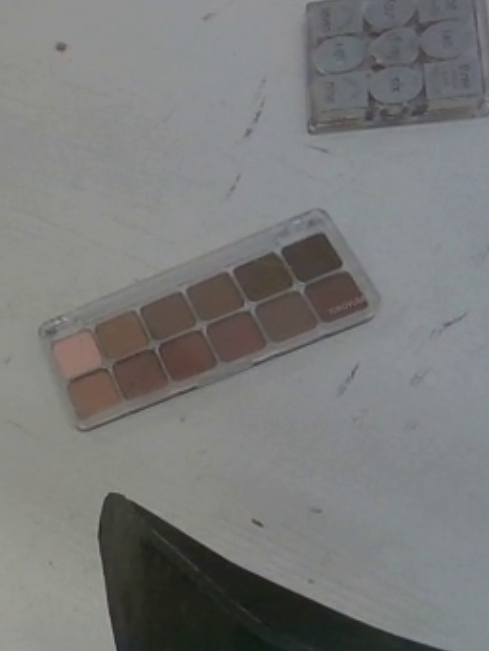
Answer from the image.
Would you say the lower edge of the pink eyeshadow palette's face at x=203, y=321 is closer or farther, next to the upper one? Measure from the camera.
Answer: Closer
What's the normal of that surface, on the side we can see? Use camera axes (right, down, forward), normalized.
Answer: (0.03, -0.44, -0.90)
